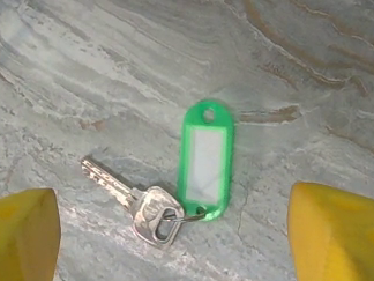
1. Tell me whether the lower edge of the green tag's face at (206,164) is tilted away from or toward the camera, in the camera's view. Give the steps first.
Normal (right, down, forward): x=-0.33, y=0.10, z=-0.94
Result: Away
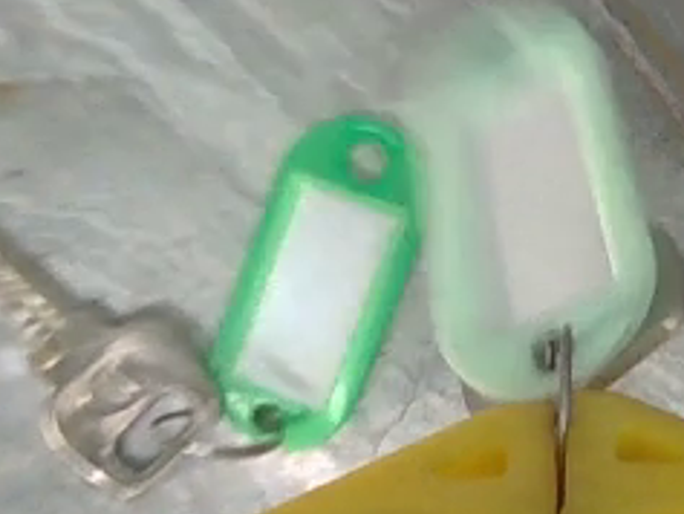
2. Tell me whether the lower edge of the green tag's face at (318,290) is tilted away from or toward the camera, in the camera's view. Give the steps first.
Normal (right, down, forward): x=-0.20, y=0.20, z=-0.96
Result: Away
